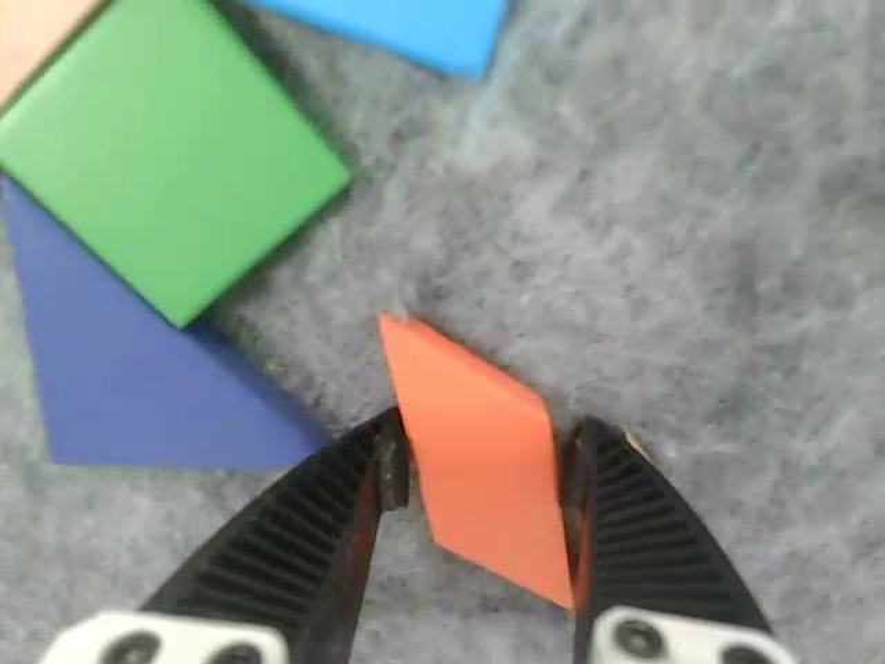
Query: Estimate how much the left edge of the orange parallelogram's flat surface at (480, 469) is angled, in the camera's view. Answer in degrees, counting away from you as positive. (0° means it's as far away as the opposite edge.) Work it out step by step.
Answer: Normal (right, down, forward): [-0.05, 0.46, -0.89]
Result: 0
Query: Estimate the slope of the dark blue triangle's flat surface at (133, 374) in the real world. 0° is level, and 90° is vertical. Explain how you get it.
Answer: Normal (right, down, forward): [0.08, 0.42, -0.90]
Up: [0.07, 0.44, -0.89]
Result: 2°
